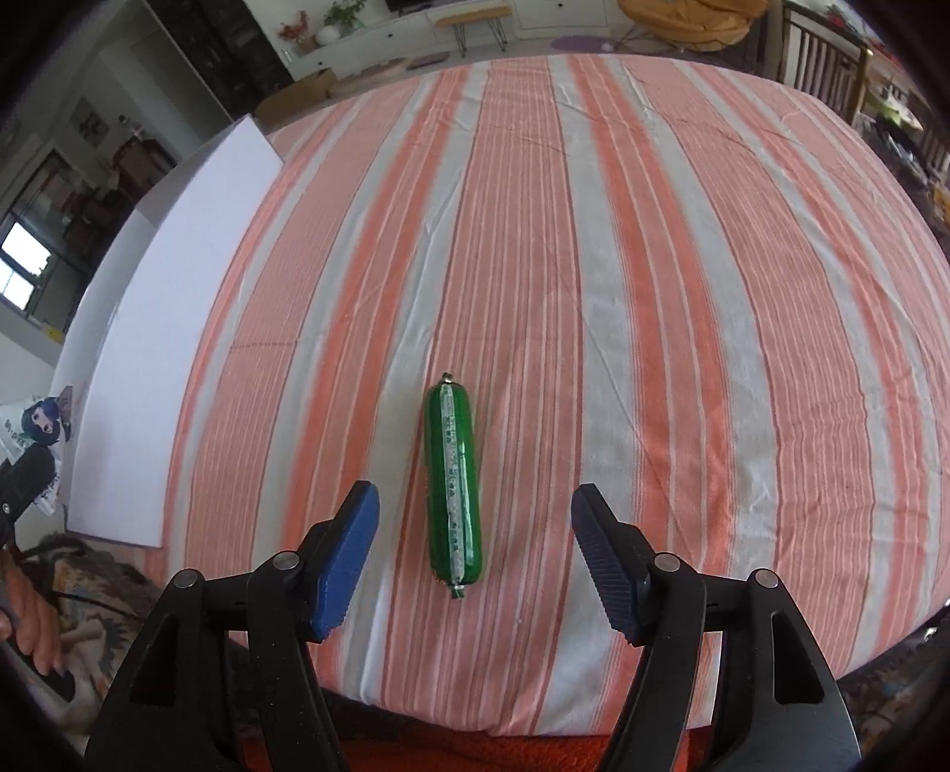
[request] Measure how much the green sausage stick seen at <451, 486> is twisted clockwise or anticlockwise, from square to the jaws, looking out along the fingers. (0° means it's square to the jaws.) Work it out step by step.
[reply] Ends: upper <445, 373>; lower <459, 598>
Axis, lower to upper (right, down, forward): (-0.07, -0.92, 0.37)
Fingers: (-0.01, -0.24, 0.97)
Result: 5° anticlockwise
